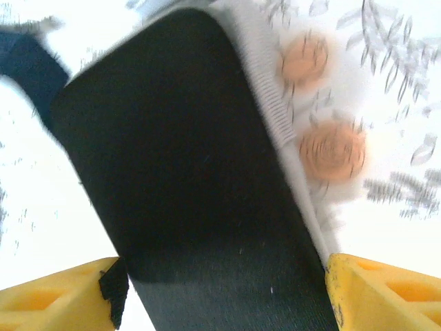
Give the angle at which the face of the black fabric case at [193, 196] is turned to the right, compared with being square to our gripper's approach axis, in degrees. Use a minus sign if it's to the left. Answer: -6
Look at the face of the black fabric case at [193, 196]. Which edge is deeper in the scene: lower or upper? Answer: lower
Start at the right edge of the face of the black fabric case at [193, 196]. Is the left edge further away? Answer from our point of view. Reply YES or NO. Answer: YES
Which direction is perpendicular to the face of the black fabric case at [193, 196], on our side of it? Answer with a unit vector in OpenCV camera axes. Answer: (-0.10, 0.19, -0.98)
